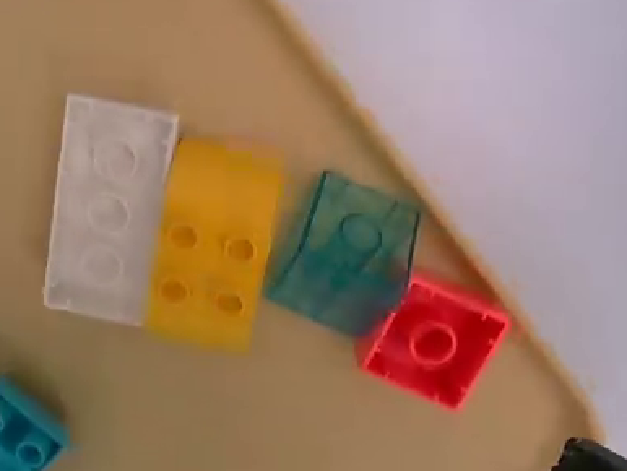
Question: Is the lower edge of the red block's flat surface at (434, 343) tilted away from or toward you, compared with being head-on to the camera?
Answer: away

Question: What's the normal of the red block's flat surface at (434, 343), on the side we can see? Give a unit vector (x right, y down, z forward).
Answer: x=0.00, y=0.23, z=-0.97

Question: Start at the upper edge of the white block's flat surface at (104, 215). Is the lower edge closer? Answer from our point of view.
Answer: no

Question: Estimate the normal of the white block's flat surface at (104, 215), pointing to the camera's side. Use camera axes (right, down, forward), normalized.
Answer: x=0.02, y=0.24, z=-0.97

